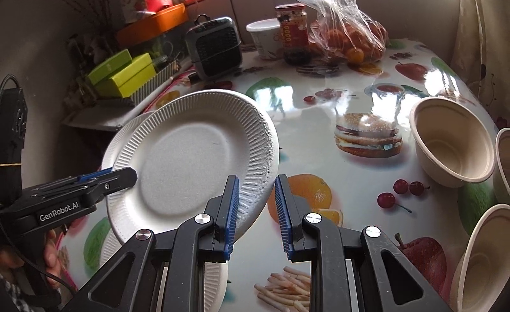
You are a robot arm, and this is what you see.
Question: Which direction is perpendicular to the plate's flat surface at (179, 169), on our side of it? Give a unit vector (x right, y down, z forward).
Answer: [-0.25, -0.48, -0.84]

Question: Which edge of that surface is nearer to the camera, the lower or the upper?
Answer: Lower.

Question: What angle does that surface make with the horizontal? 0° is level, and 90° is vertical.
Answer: 11 degrees.

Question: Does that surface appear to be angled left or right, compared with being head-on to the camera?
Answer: Left.

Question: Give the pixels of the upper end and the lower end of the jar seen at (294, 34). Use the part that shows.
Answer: (290, 3) and (296, 65)

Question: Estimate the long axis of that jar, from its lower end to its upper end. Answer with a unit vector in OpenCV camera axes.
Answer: [-0.17, -0.63, -0.75]

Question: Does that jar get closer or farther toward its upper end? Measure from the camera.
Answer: Closer.

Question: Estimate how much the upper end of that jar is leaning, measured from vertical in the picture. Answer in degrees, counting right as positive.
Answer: -6

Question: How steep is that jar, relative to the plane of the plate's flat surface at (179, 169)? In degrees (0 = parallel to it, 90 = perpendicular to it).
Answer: 79 degrees.

